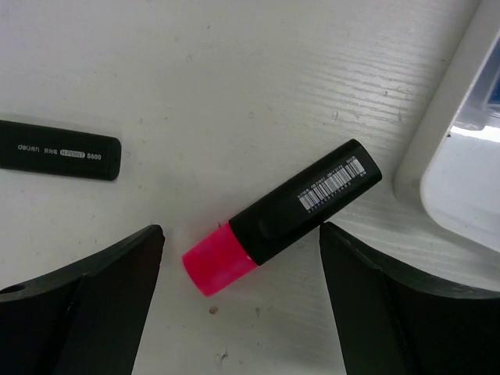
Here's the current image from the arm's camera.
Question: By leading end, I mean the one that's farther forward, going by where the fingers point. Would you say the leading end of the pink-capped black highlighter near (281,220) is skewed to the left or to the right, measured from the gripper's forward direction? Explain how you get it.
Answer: Ends: right (371,158); left (192,280)
Axis, left to right (right, down, forward): [0.81, -0.57, -0.10]
Fingers: [0.00, -0.76, 0.65]
Result: Right

